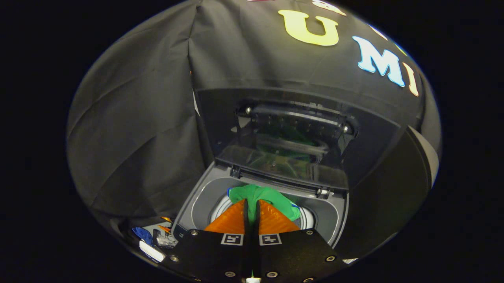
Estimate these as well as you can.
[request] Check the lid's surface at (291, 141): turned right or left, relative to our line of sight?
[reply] left
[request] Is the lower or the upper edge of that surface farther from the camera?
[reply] the lower edge
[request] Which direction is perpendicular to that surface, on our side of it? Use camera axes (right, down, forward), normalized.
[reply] [-0.36, 0.59, -0.73]
